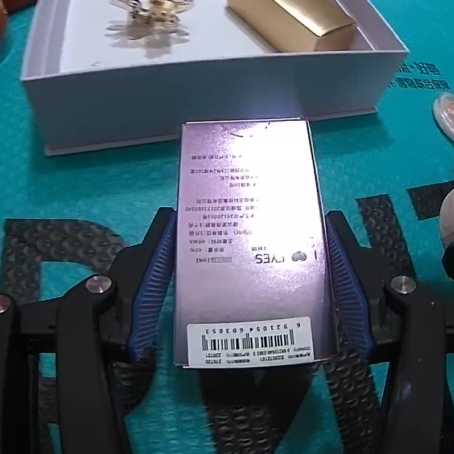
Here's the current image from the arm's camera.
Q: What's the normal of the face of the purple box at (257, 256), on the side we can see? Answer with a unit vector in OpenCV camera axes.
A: [-0.01, -0.28, -0.96]
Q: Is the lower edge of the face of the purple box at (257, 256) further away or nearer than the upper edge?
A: nearer
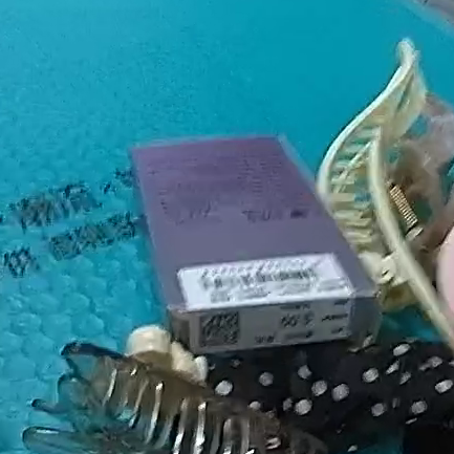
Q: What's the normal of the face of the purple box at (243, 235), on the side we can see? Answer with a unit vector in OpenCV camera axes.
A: [0.04, -0.85, -0.52]
